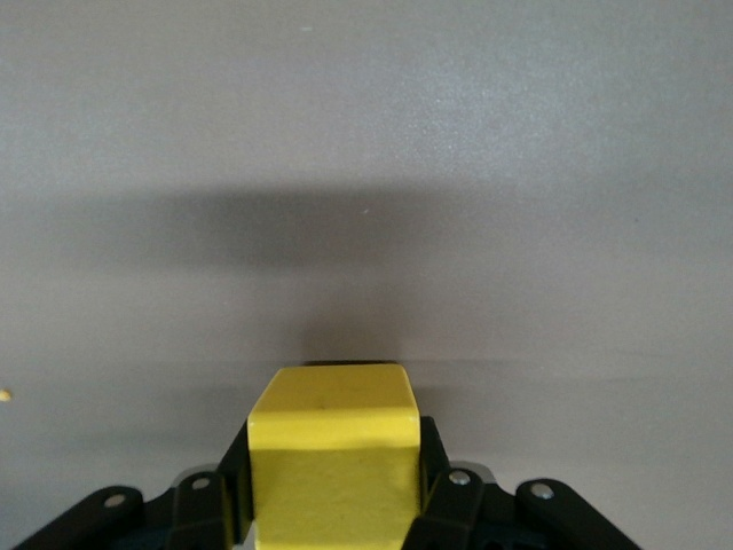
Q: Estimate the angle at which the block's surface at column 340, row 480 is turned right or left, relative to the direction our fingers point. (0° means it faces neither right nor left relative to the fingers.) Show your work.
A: Normal (right, down, forward): x=-0.02, y=0.10, z=-1.00
Fingers: x=0.00, y=-0.11, z=0.99
Result: 1 deg left
